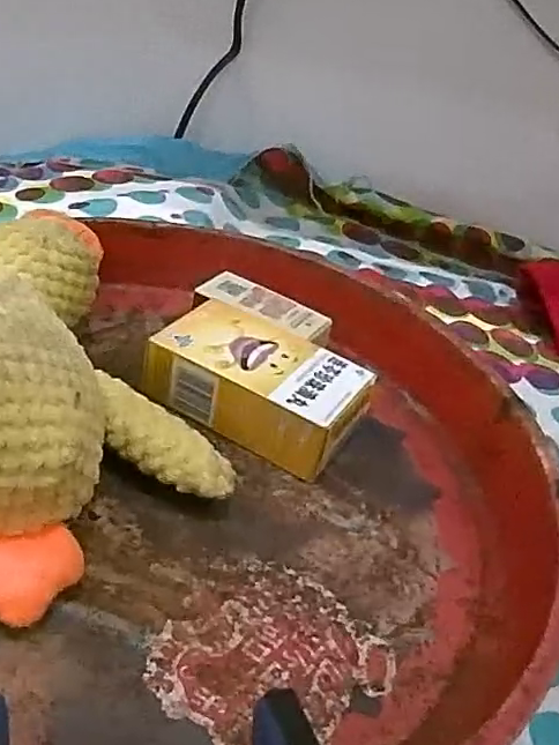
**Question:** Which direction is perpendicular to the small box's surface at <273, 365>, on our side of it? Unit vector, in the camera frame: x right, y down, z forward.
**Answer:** x=0.19, y=-0.80, z=-0.56

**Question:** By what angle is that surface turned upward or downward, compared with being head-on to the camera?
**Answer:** up by 55 deg

